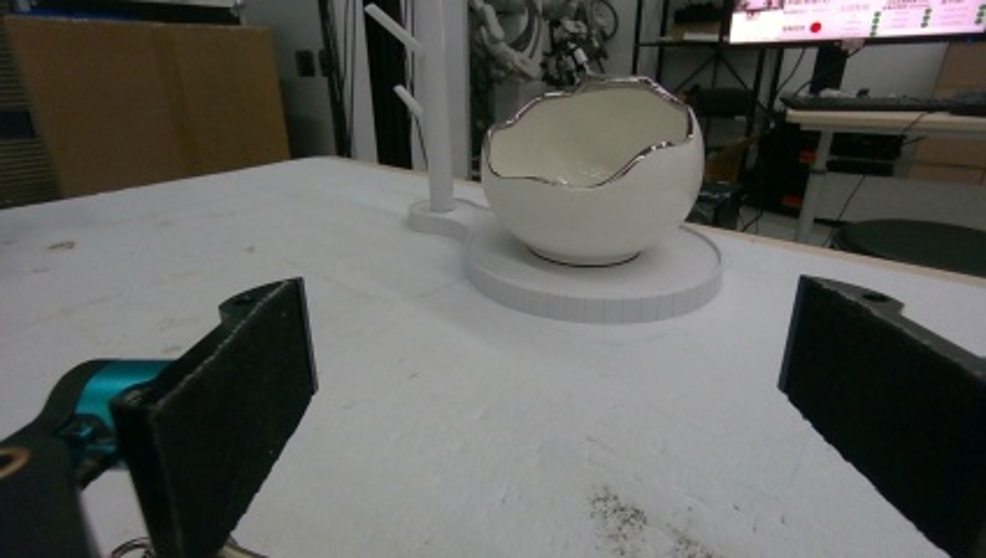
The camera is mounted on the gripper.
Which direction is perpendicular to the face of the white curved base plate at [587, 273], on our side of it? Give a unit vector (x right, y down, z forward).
(-0.02, -0.91, -0.42)
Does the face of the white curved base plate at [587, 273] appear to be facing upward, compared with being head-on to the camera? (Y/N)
Y
